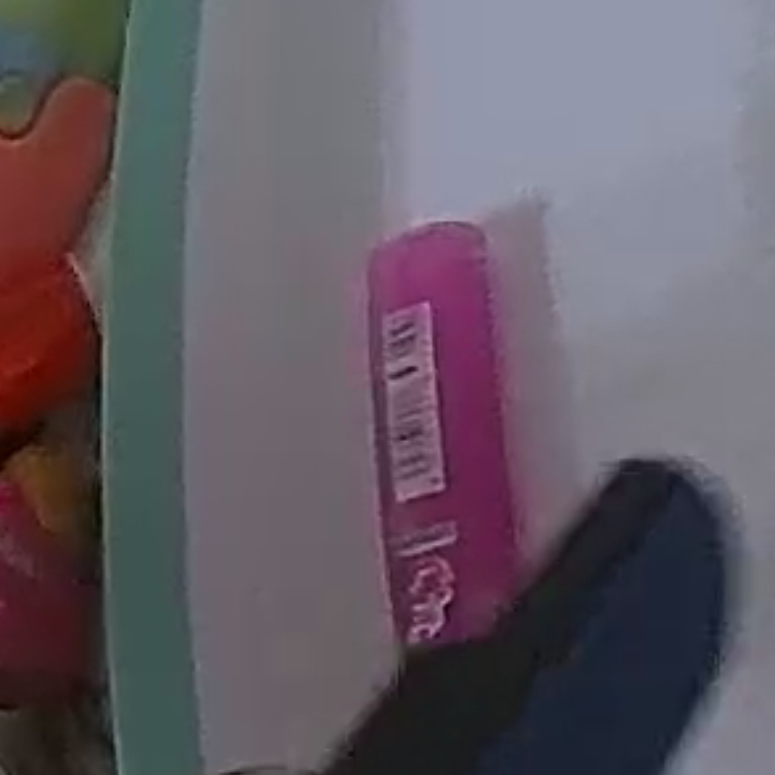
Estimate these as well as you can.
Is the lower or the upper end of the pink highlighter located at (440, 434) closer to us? the lower end
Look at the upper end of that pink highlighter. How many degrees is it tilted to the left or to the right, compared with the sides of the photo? 5° to the left
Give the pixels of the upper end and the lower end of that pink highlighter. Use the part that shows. (426, 222) and (465, 645)
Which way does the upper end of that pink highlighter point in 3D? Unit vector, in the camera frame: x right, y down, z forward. x=-0.04, y=-0.92, z=0.40
